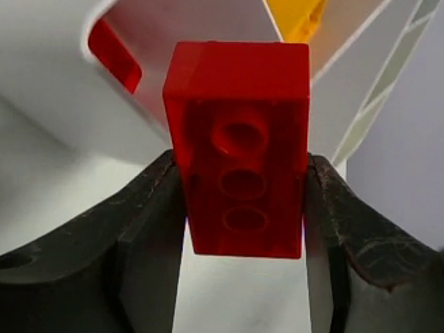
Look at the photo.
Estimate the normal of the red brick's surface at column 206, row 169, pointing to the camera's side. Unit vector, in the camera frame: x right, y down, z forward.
(-0.13, 0.74, -0.66)
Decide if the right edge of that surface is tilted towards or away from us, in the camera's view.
Towards us.
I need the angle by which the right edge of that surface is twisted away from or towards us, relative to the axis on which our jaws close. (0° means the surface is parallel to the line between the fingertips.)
Towards us by 4 deg.
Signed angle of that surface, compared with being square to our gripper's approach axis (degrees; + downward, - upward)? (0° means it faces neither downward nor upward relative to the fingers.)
-10
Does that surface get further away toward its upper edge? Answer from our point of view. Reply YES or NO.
NO
